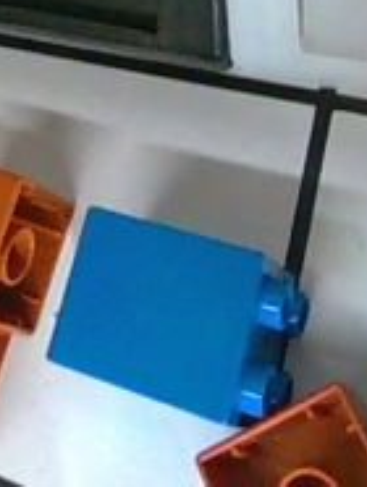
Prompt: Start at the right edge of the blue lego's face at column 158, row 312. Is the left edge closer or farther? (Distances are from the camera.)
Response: farther

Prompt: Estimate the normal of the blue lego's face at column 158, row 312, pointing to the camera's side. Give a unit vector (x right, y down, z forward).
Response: (-0.28, -0.16, -0.95)

